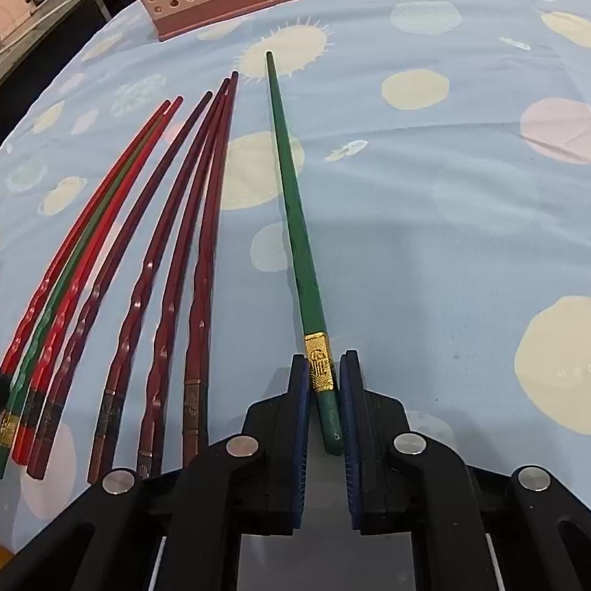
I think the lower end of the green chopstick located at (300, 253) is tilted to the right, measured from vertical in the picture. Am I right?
Yes.
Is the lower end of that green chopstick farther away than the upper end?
No.
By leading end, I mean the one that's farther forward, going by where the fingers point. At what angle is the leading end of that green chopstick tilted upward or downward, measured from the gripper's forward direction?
42° up.
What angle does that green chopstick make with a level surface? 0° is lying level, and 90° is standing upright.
1°.
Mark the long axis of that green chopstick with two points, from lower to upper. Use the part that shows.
(337, 454) and (268, 51)
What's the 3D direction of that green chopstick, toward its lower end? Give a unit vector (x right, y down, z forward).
(0.13, 0.86, -0.50)
